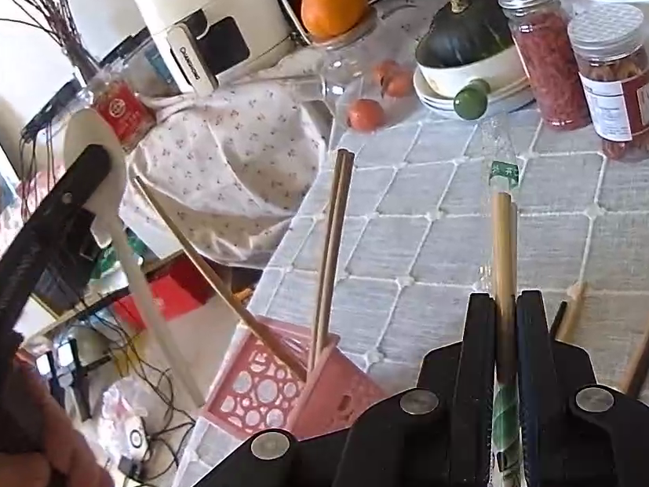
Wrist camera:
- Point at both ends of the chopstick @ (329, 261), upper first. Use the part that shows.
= (347, 149) and (316, 374)
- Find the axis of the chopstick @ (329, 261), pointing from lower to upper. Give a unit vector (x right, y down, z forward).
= (0.13, -0.87, -0.47)
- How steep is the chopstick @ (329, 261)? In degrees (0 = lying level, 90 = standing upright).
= 46°.
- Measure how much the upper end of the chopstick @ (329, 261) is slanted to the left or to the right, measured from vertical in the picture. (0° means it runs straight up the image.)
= Right by 8°.
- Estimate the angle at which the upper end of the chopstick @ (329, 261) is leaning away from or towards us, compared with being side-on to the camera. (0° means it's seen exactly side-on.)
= Towards by 32°.
